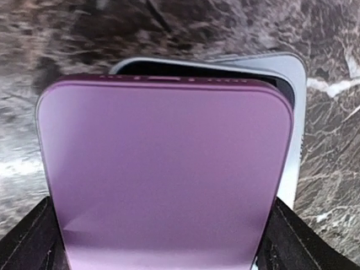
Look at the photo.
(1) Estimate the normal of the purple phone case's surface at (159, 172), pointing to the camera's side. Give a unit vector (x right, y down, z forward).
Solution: x=0.04, y=0.43, z=-0.90
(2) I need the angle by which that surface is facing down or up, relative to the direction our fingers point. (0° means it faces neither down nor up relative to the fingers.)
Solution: up by 13°
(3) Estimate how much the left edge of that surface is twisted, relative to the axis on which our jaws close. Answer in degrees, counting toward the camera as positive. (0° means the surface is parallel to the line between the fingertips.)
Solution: -1
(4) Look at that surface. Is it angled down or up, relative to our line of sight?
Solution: down
